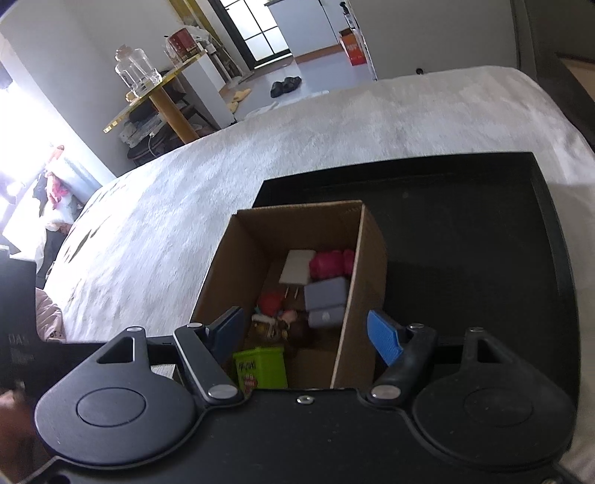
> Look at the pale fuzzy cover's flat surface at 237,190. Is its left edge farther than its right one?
Yes
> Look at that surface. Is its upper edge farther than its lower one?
Yes
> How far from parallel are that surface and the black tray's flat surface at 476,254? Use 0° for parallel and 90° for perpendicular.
3 deg
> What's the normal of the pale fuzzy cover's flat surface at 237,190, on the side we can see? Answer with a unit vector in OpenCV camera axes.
[-0.41, -0.58, -0.71]
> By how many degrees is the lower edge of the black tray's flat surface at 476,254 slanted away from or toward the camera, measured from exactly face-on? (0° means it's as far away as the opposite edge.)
31 deg toward
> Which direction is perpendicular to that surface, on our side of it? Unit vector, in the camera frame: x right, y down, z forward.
[-0.41, -0.54, -0.74]
